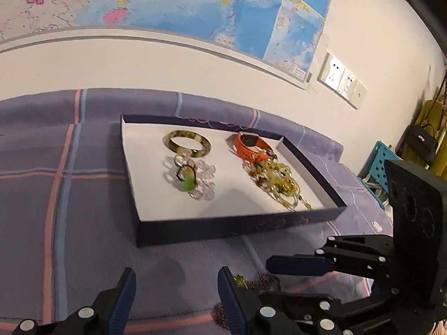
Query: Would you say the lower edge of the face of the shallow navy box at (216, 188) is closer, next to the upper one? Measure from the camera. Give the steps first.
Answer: Normal (right, down, forward): x=0.36, y=-0.78, z=-0.52
Result: Yep
